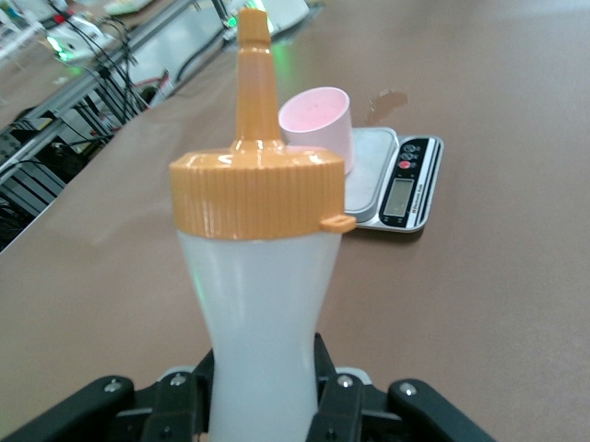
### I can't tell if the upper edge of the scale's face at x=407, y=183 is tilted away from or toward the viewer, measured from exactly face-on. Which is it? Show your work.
Normal (right, down, forward): x=-0.29, y=-0.62, z=-0.73
Result: away

